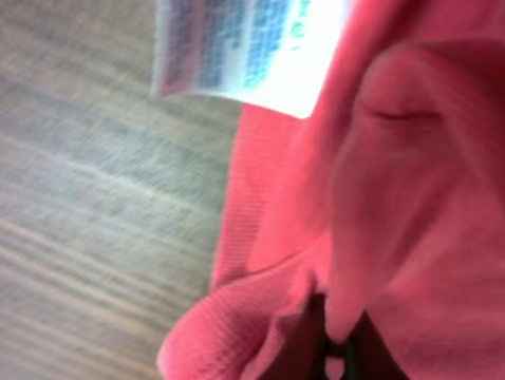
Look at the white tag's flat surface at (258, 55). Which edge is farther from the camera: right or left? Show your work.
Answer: Normal (right, down, forward): [-0.26, 0.43, -0.87]
Result: left
